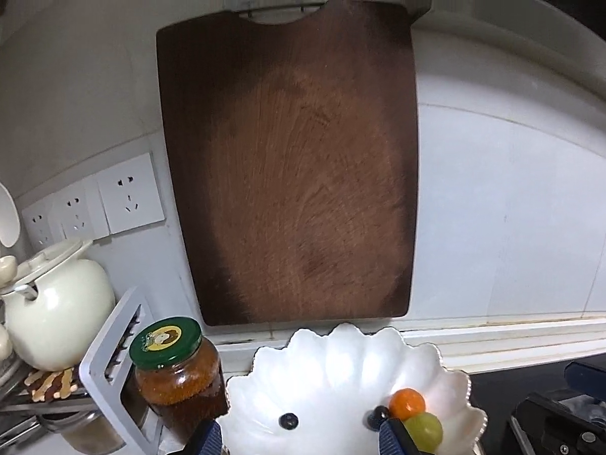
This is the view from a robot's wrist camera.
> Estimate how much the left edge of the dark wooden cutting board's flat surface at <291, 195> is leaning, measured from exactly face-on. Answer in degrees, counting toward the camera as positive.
-3
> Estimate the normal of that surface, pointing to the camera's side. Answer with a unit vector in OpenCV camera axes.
x=-0.01, y=0.27, z=-0.96
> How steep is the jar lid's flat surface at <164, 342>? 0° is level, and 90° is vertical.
1°
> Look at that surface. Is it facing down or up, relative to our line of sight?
up
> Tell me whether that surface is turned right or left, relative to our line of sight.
left
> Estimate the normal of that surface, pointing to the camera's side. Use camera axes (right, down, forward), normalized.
x=-0.08, y=-0.95, z=-0.30
